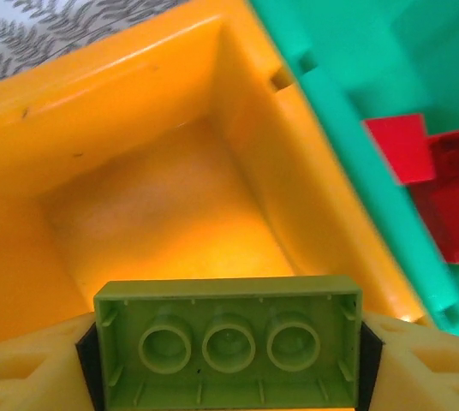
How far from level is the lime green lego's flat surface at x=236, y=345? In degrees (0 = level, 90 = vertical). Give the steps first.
Normal (right, down, forward): (-0.01, 0.13, -0.99)
Up: (0.11, -0.12, -0.99)
Result: 16 degrees
